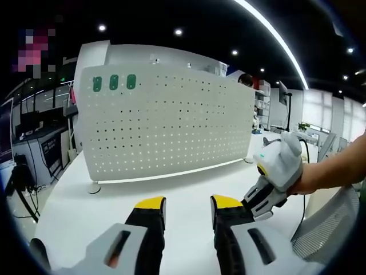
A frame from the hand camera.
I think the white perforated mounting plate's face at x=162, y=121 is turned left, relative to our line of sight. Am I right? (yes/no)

no

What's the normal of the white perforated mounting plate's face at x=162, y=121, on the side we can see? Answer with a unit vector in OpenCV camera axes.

(0.39, 0.25, -0.88)

